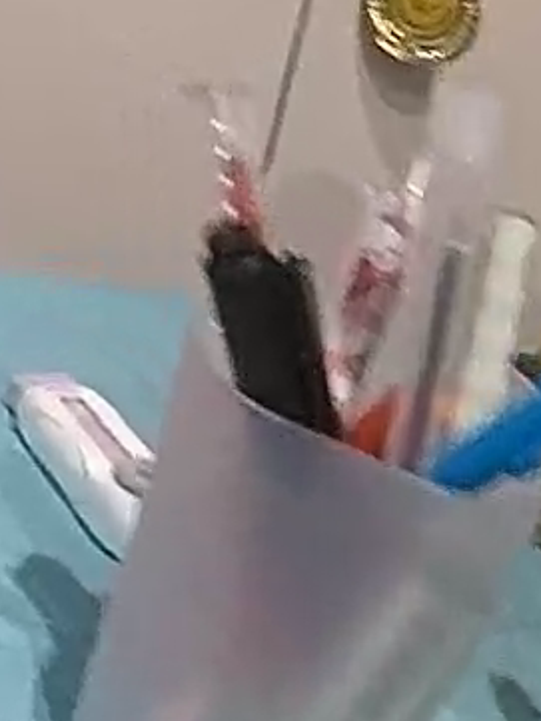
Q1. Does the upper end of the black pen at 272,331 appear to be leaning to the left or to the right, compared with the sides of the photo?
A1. left

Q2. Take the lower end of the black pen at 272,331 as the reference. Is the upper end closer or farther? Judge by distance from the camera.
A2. closer

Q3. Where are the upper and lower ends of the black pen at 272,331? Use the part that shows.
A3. 224,220 and 316,443

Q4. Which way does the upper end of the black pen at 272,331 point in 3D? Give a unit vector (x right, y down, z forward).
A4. x=-0.31, y=-0.77, z=-0.56

